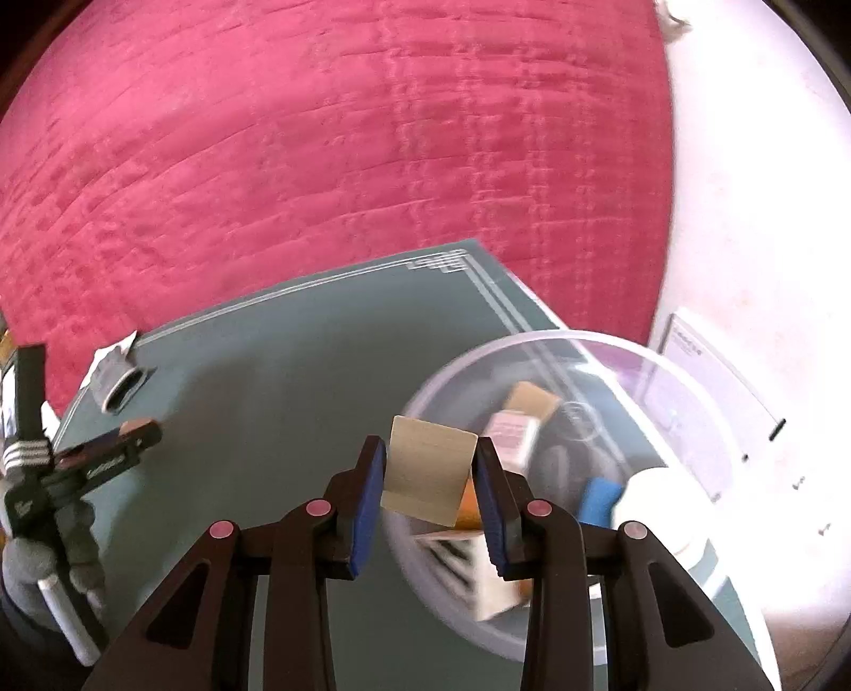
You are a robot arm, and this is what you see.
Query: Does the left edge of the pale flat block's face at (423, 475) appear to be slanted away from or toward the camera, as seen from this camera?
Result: away from the camera
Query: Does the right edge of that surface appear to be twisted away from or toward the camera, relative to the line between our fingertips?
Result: toward the camera
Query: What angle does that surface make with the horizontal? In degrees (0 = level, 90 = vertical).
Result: 55°
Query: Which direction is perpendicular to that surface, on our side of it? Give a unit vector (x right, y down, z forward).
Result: (-0.32, 0.05, -0.95)
